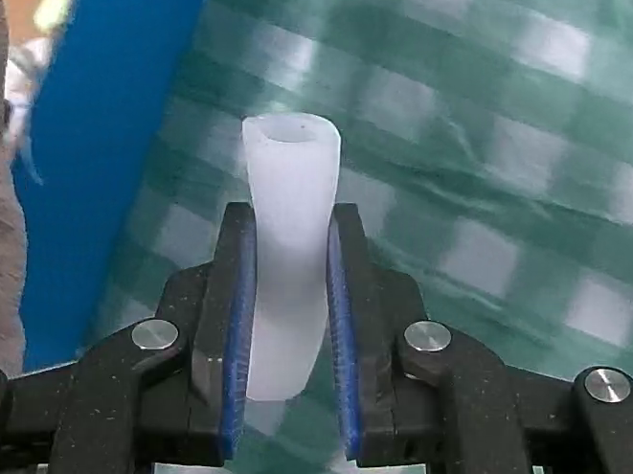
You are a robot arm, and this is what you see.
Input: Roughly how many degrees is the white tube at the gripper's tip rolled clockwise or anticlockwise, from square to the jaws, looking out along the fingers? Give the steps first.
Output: Ends: lower <284, 402>; upper <298, 113>
Axis, upper to lower (right, down, forward): [-0.06, 0.86, 0.51]
Fingers: [-0.04, -0.51, 0.86]
Result: Clockwise by 2°
